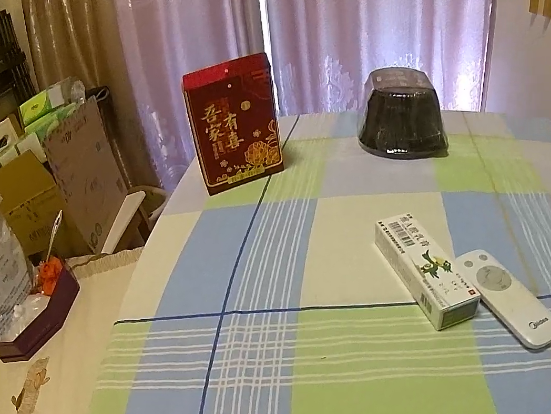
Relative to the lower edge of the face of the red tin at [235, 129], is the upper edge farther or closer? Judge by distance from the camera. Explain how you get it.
Normal (right, down, forward): (0.30, 0.46, -0.83)
Result: Closer.
